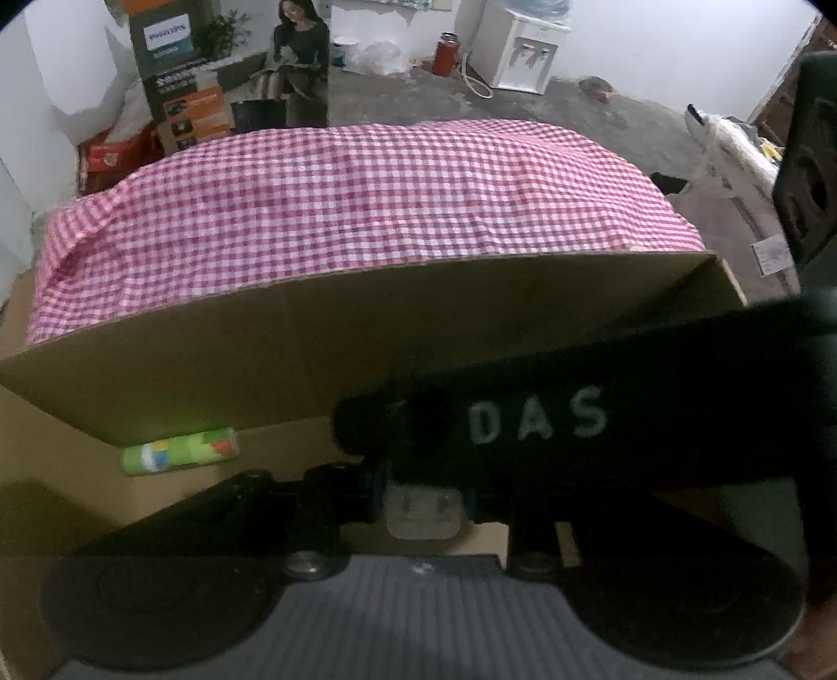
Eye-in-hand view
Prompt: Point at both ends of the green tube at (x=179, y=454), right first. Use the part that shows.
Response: (x=238, y=440) and (x=121, y=466)

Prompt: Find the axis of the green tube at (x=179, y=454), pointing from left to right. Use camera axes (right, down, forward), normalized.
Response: (0.94, -0.21, 0.27)

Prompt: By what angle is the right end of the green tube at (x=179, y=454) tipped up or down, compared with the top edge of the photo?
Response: Up by 12°.

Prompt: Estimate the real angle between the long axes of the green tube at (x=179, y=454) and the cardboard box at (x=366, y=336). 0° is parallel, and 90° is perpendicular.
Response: 7°.

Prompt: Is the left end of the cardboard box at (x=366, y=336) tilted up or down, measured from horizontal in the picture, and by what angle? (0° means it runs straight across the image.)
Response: Down by 11°.

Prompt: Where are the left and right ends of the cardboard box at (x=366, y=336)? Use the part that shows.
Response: (x=6, y=418) and (x=737, y=275)

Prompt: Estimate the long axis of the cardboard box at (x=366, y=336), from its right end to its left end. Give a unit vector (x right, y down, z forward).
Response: (-0.97, 0.19, -0.15)

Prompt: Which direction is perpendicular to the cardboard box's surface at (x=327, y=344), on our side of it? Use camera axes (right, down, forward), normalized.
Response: (0.25, 0.84, -0.48)

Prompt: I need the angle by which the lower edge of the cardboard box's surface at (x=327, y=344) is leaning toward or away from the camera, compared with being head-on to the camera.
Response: Away from the camera by 59°.

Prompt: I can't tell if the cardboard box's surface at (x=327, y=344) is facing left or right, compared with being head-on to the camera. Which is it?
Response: Right.

